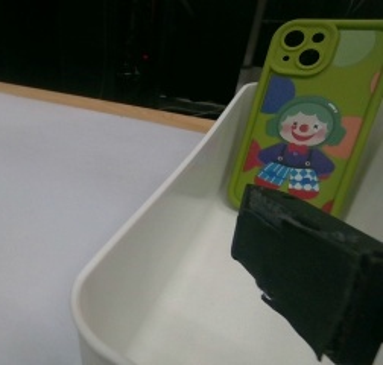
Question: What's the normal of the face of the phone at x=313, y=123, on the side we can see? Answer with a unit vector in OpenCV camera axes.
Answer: [-0.18, 0.03, -0.98]

